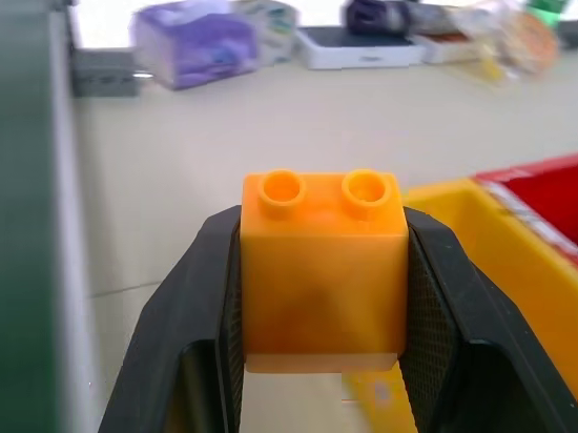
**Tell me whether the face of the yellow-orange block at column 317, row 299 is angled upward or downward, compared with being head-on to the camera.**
Down

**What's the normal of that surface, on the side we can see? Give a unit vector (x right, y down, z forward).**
(0.00, 0.22, -0.98)

